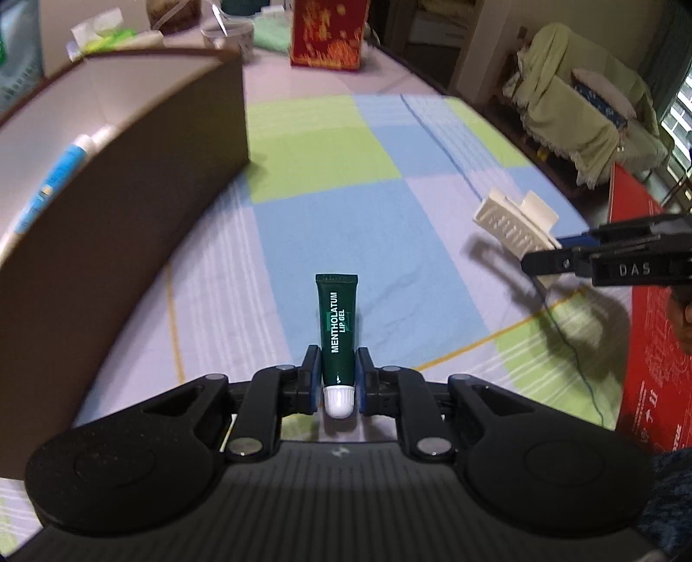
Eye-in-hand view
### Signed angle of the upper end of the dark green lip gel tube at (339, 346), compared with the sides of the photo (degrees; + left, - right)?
2

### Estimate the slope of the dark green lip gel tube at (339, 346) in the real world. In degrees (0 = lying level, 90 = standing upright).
2°

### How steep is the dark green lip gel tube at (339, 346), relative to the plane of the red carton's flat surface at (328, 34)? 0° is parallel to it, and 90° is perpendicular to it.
84°

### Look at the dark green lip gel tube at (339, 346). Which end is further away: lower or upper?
the upper end

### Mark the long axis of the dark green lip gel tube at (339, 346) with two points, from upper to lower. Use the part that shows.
(337, 273) and (341, 418)

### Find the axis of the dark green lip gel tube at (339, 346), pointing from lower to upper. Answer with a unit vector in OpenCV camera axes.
[-0.04, -0.88, 0.47]

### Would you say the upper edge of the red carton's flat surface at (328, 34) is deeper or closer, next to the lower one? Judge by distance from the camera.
closer

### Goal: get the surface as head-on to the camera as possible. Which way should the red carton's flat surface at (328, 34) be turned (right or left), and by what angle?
turn it 6° right

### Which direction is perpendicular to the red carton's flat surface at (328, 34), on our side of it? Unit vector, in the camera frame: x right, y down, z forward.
[-0.06, 0.87, -0.50]

